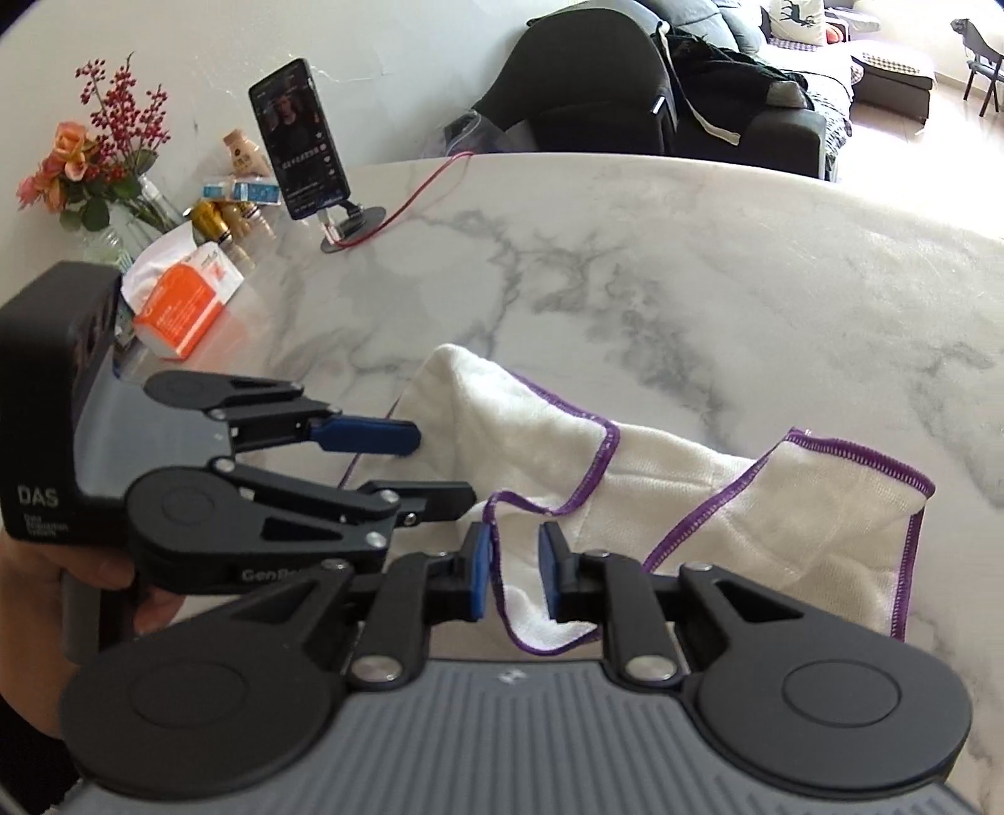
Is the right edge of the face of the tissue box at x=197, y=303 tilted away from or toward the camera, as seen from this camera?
away
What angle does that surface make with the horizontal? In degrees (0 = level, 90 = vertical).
89 degrees
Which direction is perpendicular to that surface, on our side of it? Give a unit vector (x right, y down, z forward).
(0.87, 0.09, -0.48)
